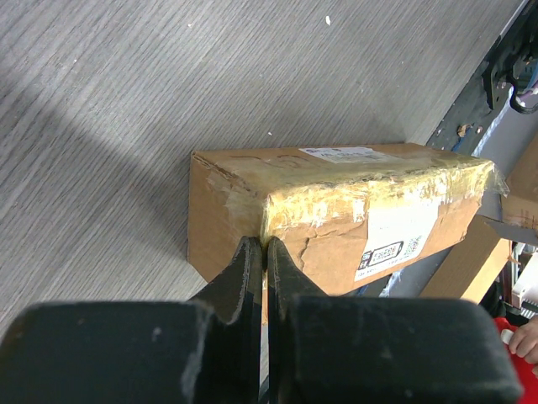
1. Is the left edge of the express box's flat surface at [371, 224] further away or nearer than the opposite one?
Nearer.
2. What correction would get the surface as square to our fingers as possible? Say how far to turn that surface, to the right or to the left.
Turn it 39° to the left.
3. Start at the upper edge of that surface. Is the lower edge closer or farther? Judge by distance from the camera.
Farther.
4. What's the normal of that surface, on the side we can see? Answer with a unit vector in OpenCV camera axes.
x=0.59, y=0.34, z=-0.73
